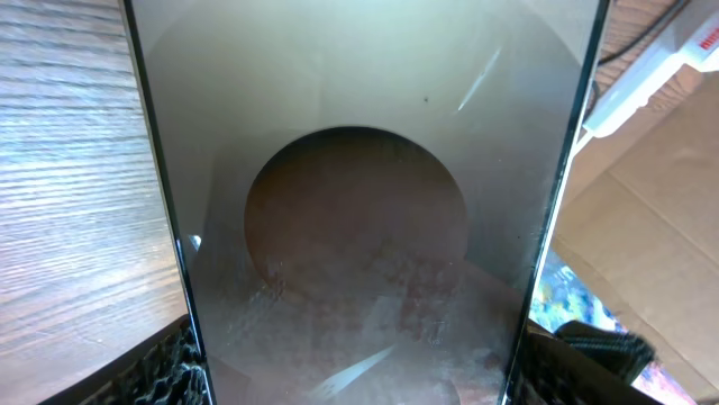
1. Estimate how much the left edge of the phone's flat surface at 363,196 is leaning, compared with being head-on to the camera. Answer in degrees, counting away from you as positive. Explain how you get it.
Normal (right, down, forward): [-0.04, 0.40, -0.92]
Result: 2
